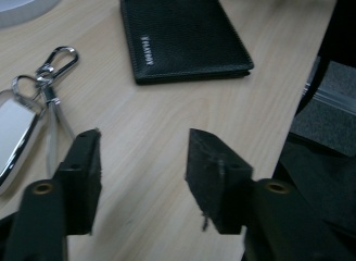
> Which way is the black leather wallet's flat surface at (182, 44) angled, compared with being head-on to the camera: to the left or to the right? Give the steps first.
Normal (right, down, forward): x=0.20, y=-0.51, z=-0.84
Result: right
